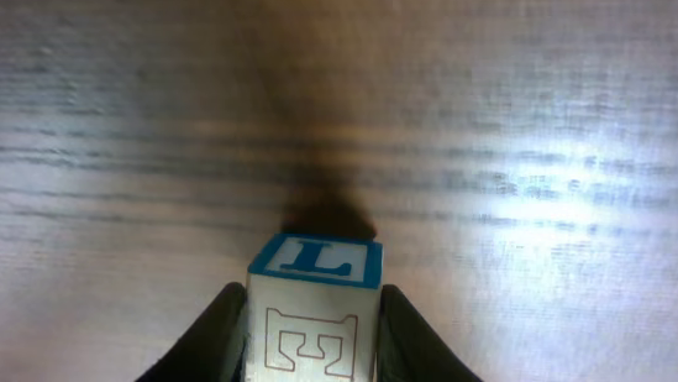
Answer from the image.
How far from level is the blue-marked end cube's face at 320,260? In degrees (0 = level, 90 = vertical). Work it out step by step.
Normal (right, down, forward): x=0.07, y=-0.97, z=-0.25
Up: x=-0.06, y=0.60, z=-0.79
Result: 67 degrees
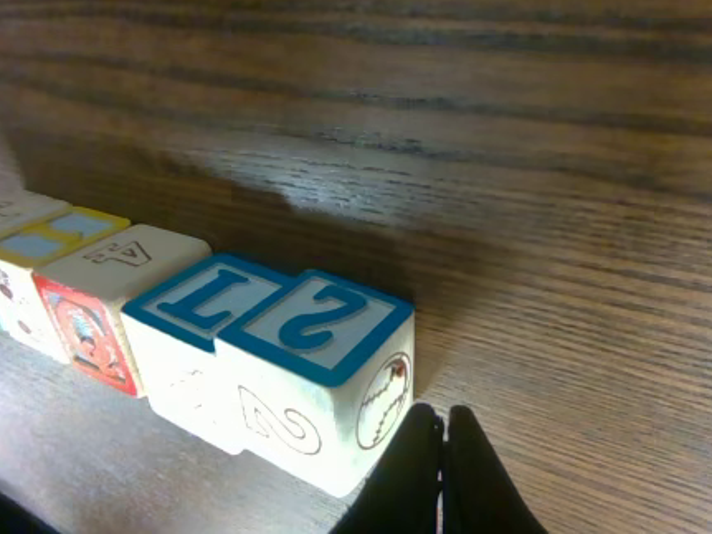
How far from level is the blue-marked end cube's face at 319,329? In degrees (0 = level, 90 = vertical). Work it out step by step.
Normal (right, down, forward): x=-0.05, y=-0.84, z=-0.53
Up: x=-0.57, y=0.46, z=-0.68
Result: 90 degrees
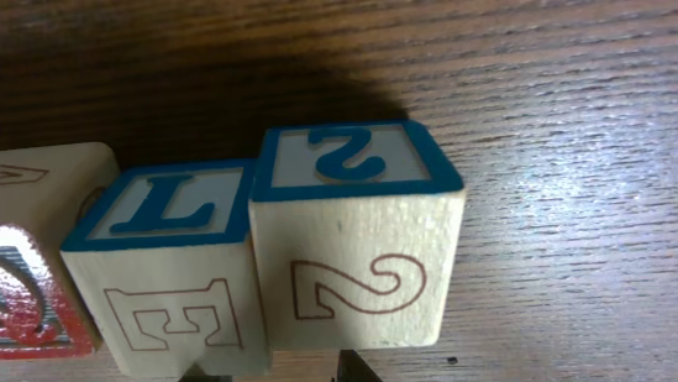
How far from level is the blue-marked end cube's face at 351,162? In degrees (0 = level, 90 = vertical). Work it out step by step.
Normal (right, down, forward): x=-0.01, y=-0.87, z=-0.49
Up: x=0.08, y=0.48, z=-0.87
Result: 90 degrees
